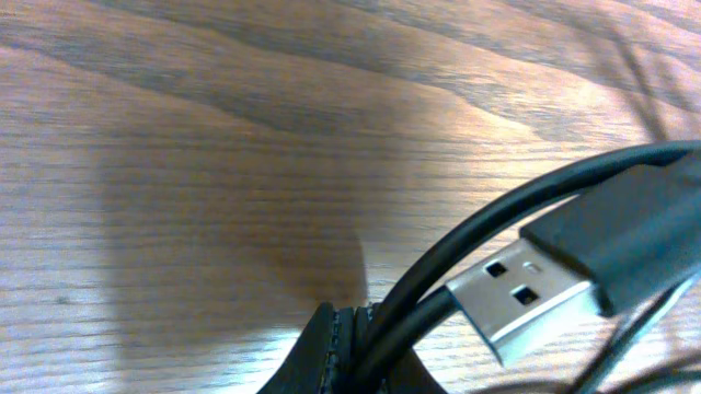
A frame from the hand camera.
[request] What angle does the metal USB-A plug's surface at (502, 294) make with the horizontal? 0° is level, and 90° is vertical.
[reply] 68°
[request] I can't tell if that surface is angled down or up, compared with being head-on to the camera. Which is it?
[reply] up
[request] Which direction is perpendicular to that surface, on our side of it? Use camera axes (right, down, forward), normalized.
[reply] x=-0.39, y=-0.72, z=-0.57
